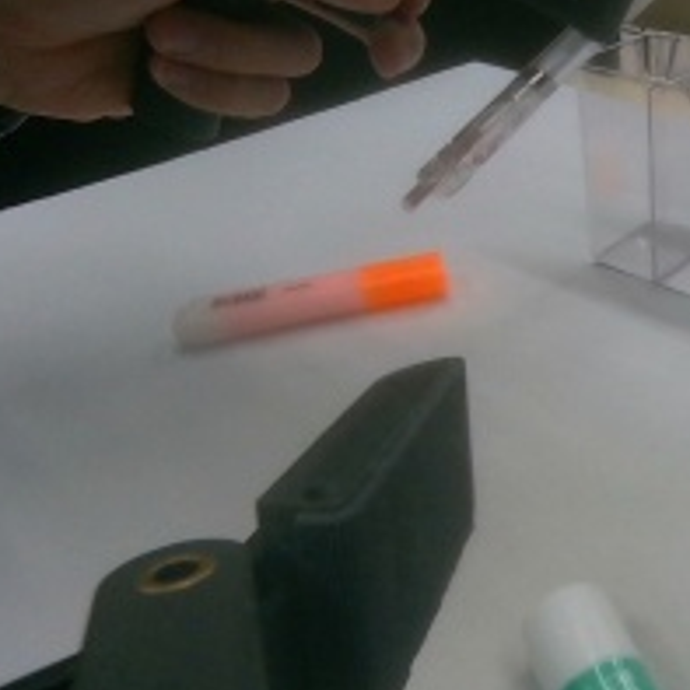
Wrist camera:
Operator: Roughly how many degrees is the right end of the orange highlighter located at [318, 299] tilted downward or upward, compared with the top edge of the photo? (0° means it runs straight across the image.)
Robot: up by 11°
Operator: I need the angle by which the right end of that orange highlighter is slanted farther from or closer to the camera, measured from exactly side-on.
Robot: closer by 6°
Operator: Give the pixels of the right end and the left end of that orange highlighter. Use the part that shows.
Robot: [447, 273] and [173, 328]
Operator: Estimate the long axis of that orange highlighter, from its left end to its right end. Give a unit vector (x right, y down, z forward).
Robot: [0.97, -0.23, -0.09]
